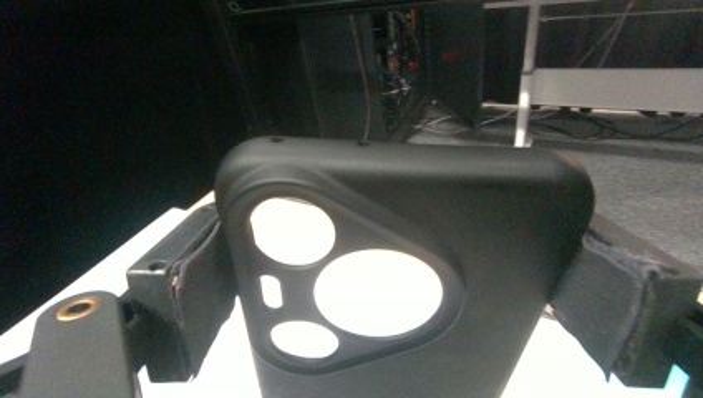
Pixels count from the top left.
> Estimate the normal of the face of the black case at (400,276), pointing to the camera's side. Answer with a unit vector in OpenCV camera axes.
(-0.03, 0.42, -0.91)
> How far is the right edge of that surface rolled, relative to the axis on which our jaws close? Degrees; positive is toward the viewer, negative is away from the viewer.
2
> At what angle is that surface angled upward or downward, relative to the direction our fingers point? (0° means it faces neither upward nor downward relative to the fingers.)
Downward by 7 degrees
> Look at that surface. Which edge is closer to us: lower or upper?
The upper edge
